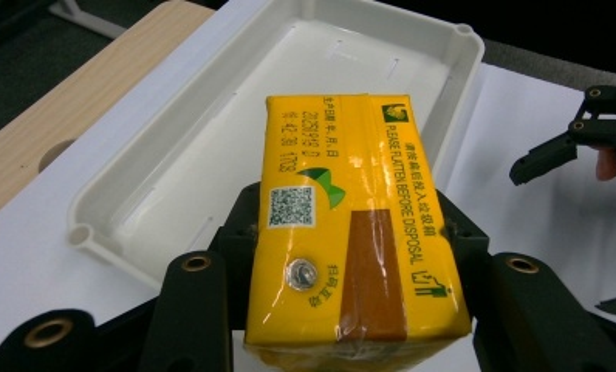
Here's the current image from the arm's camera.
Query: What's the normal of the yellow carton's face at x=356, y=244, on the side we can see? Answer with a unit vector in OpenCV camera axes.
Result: [0.05, -0.49, -0.87]
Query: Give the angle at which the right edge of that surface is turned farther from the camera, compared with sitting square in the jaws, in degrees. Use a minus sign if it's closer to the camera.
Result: 3
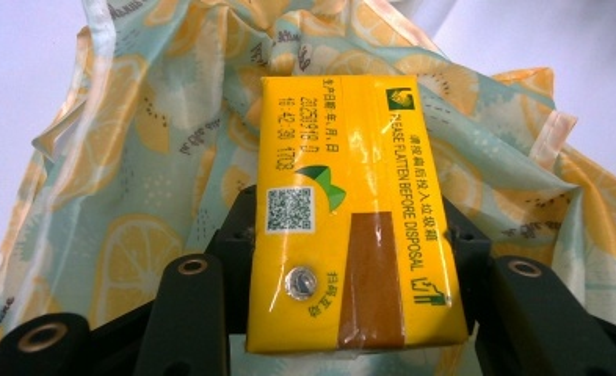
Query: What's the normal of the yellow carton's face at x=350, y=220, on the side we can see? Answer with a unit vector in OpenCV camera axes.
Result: [0.03, -0.40, -0.92]
